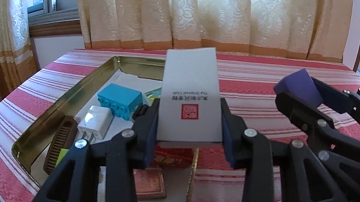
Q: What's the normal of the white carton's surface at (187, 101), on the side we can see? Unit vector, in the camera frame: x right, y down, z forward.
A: x=-0.08, y=-0.41, z=-0.91
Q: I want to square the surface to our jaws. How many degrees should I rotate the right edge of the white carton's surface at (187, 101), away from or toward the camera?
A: Turn it 2 degrees away from the camera
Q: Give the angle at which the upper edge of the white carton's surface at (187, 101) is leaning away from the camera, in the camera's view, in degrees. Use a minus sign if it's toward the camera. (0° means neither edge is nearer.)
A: 24
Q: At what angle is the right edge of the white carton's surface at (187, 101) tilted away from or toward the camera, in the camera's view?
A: 2 degrees toward the camera
